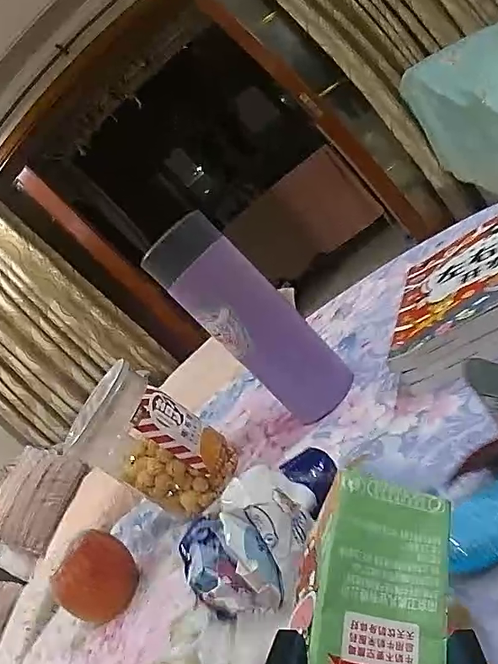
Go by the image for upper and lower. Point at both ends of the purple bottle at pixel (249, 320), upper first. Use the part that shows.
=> (164, 234) and (333, 409)
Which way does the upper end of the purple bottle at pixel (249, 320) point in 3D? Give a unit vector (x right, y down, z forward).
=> [-0.68, -0.72, -0.13]
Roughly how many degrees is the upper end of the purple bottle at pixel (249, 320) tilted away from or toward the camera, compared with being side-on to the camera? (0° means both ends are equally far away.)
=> 7 deg toward the camera
